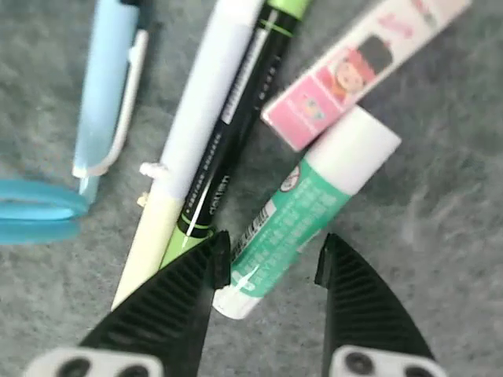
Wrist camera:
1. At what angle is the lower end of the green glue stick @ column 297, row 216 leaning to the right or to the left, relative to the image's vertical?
40 degrees to the left
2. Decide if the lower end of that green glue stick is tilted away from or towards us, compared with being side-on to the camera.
away from us
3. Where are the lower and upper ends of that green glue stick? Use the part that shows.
column 218, row 311 and column 377, row 120
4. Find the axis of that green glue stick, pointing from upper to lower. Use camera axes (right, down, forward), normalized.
x=-0.57, y=0.76, z=0.31
